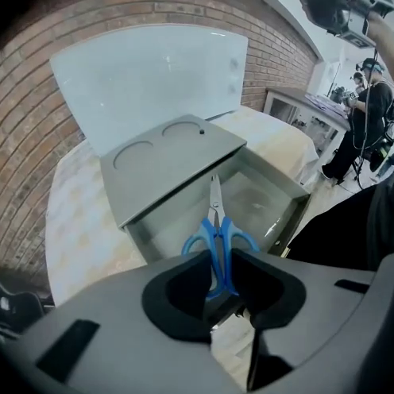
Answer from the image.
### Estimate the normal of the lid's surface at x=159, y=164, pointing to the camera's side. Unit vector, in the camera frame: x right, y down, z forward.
(-0.13, -0.51, -0.85)

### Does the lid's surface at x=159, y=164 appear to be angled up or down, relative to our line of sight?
up

